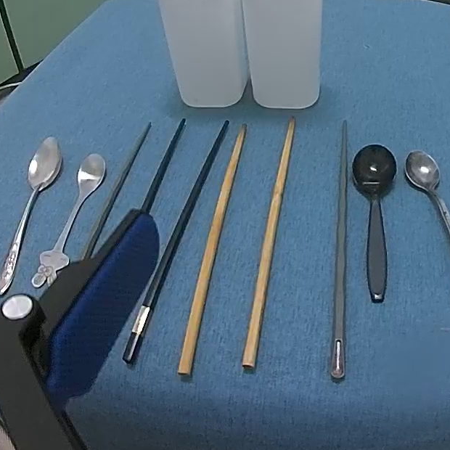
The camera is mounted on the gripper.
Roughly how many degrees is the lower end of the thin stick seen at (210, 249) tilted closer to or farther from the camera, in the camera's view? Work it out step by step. Ends: lower (183, 375); upper (243, 123)
Axis, upper to lower (right, down, forward): (-0.19, 0.77, -0.60)
Result: 37 deg closer
